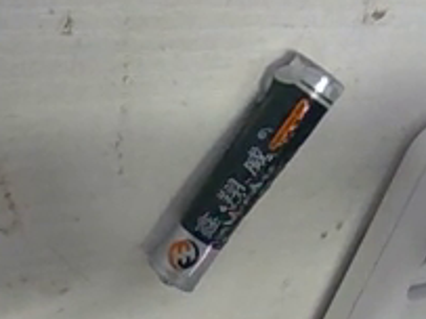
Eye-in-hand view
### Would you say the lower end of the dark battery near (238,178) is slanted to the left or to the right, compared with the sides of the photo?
Left.

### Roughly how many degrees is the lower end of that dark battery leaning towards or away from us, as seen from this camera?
Away by 7°.

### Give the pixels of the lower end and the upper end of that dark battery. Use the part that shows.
(164,281) and (319,65)

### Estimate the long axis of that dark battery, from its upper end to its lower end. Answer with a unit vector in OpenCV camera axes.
x=-0.57, y=0.81, z=0.11

